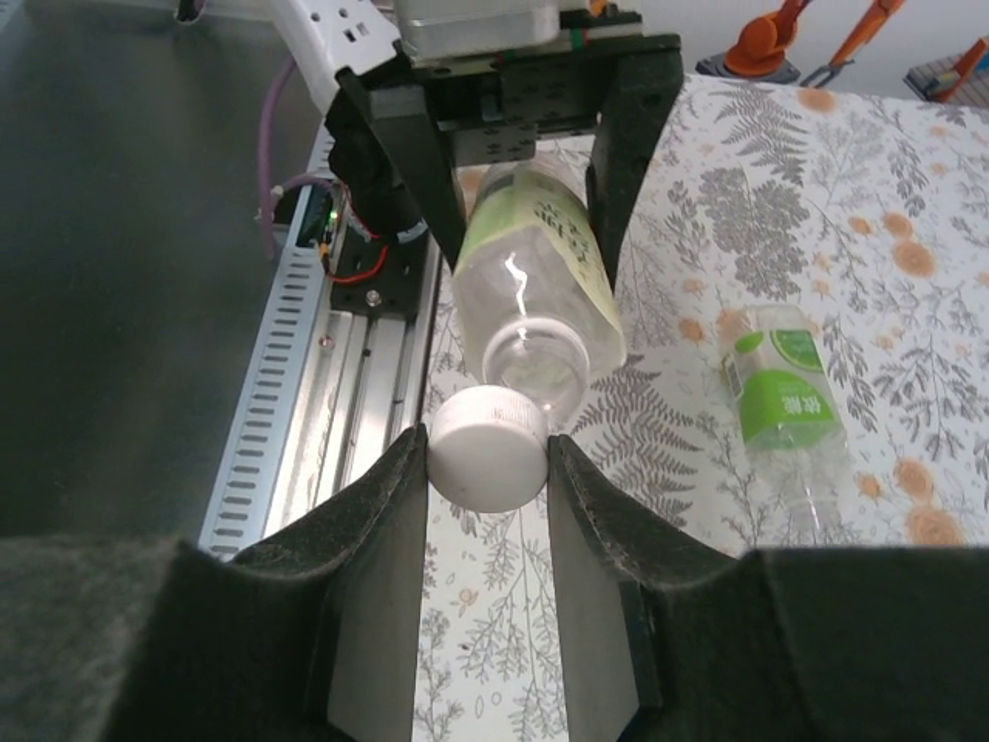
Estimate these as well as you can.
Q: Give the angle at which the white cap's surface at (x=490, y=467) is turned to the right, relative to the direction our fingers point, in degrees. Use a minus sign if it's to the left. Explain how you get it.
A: Normal (right, down, forward): (0.00, 0.47, -0.88)
Fingers: (0.01, -0.77, 0.64)
Result: 0
